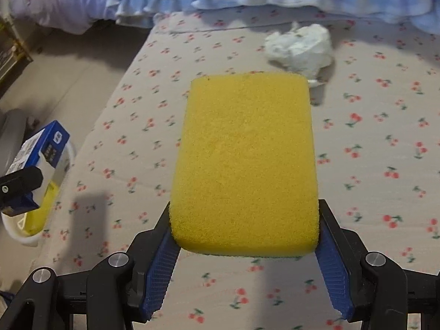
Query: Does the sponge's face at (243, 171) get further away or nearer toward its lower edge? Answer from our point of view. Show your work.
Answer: Normal (right, down, forward): x=-0.16, y=-0.36, z=-0.92
Result: Nearer
